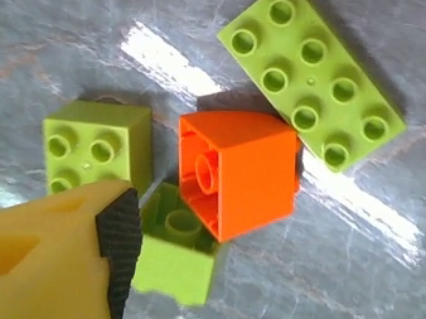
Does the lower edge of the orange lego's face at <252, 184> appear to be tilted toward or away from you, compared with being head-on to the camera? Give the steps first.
Normal (right, down, forward): x=0.47, y=0.40, z=-0.79
Result: away
